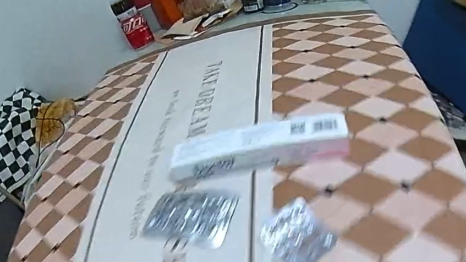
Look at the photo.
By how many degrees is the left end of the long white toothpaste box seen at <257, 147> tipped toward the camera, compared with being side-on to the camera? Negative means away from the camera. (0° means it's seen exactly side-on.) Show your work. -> Ends: left <167, 170>; right <349, 132>
Axis, right to left (right, down, forward): x=-0.97, y=0.23, z=0.11
Result: -3
